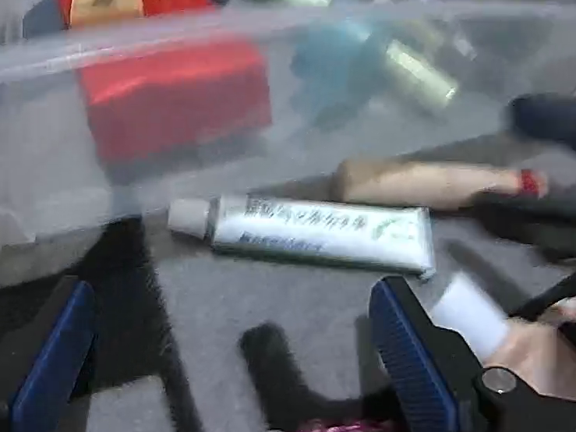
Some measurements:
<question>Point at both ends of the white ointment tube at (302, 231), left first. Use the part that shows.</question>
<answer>(168, 216) and (437, 243)</answer>
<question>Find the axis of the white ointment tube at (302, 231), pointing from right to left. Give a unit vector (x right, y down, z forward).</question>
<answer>(-0.96, -0.11, -0.24)</answer>
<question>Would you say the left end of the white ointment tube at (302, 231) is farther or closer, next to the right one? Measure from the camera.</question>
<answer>closer</answer>
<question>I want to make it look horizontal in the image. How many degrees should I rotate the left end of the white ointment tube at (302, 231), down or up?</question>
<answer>turn it 6 degrees down</answer>
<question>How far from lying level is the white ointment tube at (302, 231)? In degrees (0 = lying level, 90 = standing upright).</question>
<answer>2 degrees</answer>
